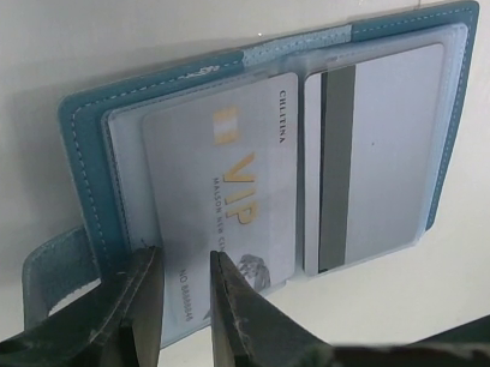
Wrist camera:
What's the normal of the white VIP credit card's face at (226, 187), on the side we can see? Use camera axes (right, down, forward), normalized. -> [0.47, 0.43, -0.77]
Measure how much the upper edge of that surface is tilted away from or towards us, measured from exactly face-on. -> Towards by 29 degrees.
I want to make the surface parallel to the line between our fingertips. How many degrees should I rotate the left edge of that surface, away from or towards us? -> Turn it away from us by 24 degrees.
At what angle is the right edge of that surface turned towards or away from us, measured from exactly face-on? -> Away by 29 degrees.
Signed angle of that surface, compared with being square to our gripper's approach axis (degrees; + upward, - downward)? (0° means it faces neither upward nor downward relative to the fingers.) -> 20
